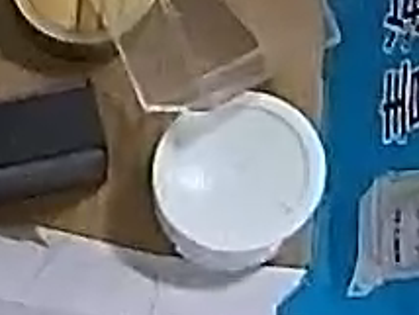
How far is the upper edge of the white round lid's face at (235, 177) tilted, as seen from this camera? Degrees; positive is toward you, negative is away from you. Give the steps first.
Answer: Normal (right, down, forward): [0.04, -0.24, -0.97]
Result: -13
